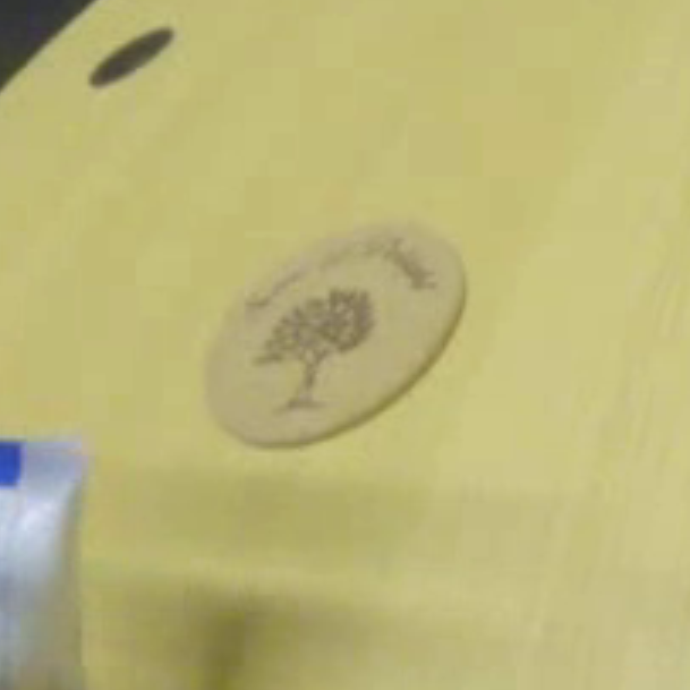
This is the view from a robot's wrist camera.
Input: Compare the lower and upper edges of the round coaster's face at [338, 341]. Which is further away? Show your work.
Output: Normal (right, down, forward): x=-0.45, y=-0.59, z=-0.66
Result: the upper edge
